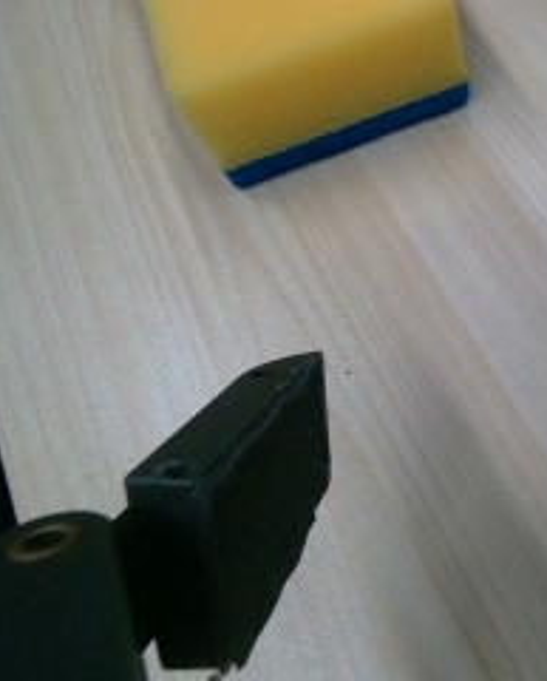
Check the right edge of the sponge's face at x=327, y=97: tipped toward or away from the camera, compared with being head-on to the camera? away from the camera
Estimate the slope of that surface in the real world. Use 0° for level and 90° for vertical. 88°
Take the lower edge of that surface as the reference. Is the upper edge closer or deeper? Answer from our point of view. closer
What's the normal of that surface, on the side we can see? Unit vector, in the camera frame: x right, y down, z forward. [0.24, 0.83, -0.50]
